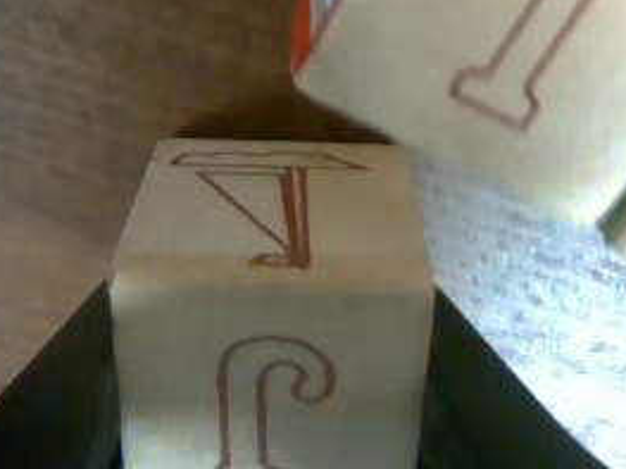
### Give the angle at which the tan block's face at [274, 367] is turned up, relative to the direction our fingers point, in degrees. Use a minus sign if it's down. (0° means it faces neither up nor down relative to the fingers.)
8

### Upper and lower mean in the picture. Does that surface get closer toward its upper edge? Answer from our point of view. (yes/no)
yes

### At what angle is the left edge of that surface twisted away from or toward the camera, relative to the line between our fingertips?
1° away from the camera

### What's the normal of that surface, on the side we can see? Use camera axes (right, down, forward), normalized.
(0.04, 0.51, -0.86)

